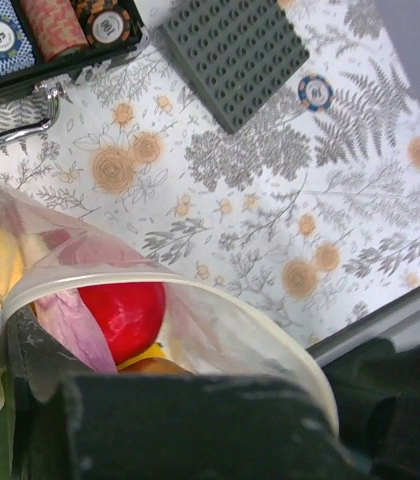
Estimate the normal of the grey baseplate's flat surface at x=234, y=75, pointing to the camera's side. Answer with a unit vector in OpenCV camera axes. (0.66, 0.01, -0.75)
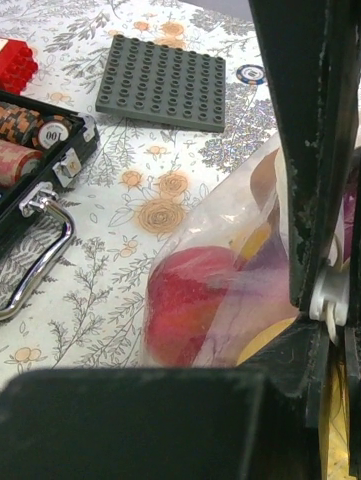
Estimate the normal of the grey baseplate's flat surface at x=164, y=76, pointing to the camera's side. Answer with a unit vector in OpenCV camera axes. (0.05, -0.56, -0.82)
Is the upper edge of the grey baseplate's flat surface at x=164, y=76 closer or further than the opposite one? further
